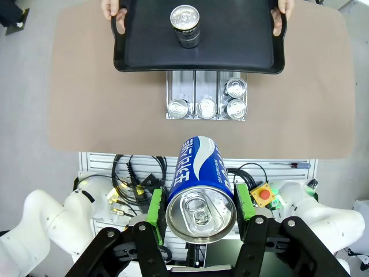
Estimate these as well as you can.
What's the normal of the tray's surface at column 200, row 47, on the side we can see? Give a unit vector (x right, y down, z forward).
(-0.10, 0.15, -0.98)
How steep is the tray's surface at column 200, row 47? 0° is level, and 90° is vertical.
3°
